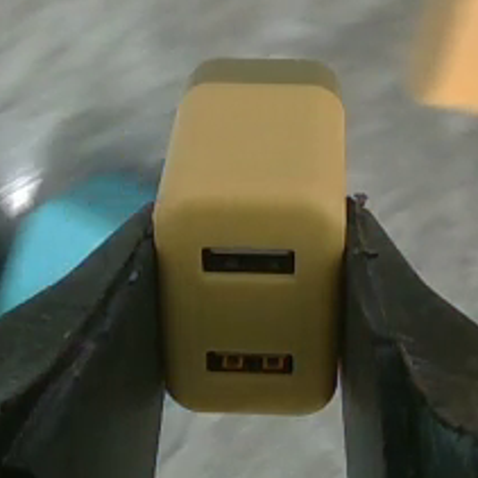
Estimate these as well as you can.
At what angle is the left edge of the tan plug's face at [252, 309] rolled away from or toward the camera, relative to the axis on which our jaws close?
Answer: 0°
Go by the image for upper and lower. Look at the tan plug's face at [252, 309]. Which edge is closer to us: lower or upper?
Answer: the upper edge
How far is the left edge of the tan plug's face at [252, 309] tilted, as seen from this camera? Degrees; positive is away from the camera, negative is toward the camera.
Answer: 3
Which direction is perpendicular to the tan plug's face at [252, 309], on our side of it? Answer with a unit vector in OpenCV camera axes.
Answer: [-0.06, 0.51, -0.86]
